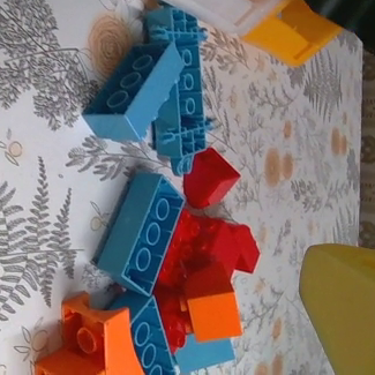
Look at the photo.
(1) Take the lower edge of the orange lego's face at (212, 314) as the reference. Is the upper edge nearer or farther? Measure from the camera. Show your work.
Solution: Normal (right, down, forward): (0.12, 0.36, -0.93)
Result: nearer
